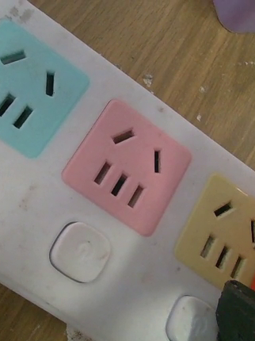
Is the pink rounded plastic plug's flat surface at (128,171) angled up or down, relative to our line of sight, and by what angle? 15° up
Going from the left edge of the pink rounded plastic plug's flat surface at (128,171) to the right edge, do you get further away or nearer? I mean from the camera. further away
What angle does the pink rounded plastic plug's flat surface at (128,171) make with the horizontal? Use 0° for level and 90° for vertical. 1°
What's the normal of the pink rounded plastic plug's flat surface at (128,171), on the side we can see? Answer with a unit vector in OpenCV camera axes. [0.40, -0.24, -0.88]
